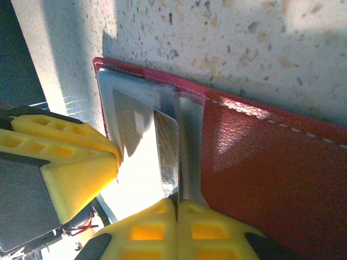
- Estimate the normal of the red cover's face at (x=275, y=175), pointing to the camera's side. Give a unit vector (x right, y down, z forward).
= (-0.75, 0.30, -0.59)
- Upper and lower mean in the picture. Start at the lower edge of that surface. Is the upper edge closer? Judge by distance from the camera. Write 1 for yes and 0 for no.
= 1
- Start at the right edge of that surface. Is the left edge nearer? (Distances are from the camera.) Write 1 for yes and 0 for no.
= 0
